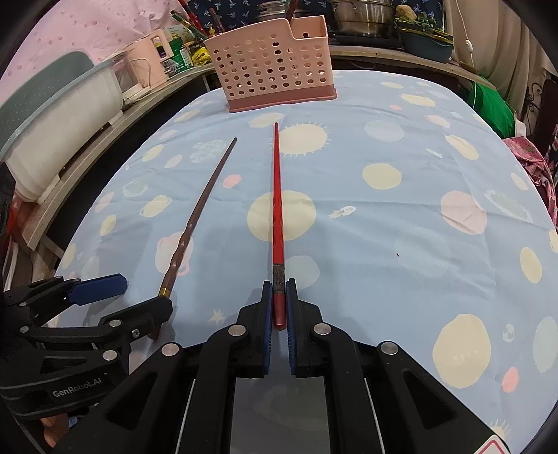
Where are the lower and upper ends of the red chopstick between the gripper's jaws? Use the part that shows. column 280, row 329 and column 276, row 122
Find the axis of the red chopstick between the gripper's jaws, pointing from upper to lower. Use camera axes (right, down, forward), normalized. x=0.02, y=0.77, z=-0.63
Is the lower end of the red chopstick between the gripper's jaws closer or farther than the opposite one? Closer.
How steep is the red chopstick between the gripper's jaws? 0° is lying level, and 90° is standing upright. 2 degrees.
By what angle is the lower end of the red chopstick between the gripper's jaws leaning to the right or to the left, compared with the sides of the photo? 1 degree to the right.
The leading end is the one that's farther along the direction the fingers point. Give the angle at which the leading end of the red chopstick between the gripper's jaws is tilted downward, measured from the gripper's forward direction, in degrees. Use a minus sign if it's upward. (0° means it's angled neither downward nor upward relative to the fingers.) -38
